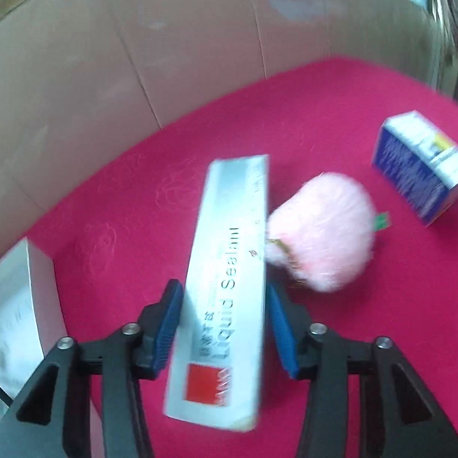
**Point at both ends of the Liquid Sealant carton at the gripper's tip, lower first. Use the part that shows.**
(x=208, y=429) and (x=237, y=152)

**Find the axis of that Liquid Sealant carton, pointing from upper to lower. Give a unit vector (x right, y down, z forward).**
(-0.09, 0.83, -0.55)

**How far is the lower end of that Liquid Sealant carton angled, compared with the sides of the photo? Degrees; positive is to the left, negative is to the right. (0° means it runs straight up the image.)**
6

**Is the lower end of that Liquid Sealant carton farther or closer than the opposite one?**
Closer

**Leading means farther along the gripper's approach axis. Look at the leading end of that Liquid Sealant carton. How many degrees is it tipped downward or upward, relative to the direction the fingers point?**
Upward by 39°

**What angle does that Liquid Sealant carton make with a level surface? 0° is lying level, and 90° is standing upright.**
2°

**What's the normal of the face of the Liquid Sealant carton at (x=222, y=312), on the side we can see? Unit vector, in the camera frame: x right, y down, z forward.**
(-0.22, -0.56, -0.80)

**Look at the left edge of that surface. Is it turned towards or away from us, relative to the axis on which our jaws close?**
Away from us

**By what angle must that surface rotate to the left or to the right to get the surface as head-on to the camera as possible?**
Turn it to the right by 14°

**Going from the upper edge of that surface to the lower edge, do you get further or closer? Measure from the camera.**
Closer

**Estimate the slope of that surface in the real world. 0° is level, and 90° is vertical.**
3°

